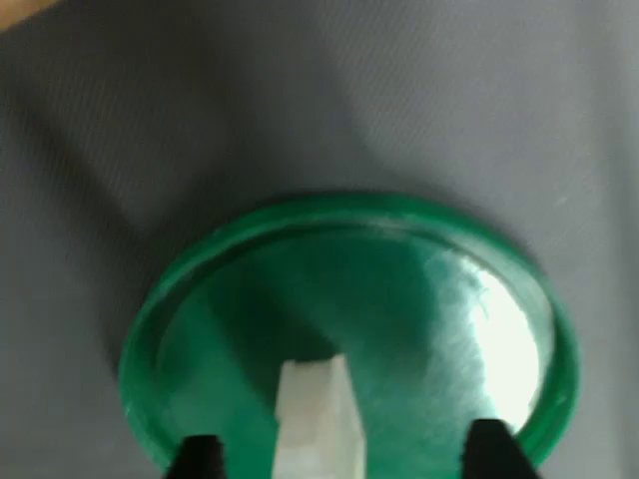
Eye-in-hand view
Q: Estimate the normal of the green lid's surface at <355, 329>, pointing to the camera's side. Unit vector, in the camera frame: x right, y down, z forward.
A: [-0.01, 0.53, -0.85]
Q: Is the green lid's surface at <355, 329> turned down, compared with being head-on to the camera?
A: yes
